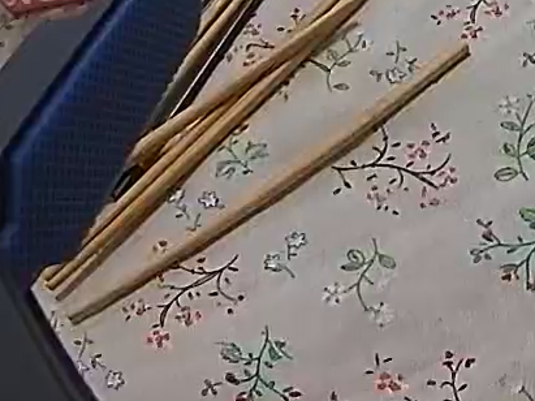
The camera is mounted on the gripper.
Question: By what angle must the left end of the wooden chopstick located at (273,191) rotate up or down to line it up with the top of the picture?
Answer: turn it 34° up

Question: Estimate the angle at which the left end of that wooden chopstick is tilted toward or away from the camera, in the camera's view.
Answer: 1° away

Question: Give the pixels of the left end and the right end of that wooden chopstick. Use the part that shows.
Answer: (71,319) and (469,45)

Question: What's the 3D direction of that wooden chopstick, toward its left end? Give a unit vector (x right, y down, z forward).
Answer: x=-0.80, y=0.60, z=0.03

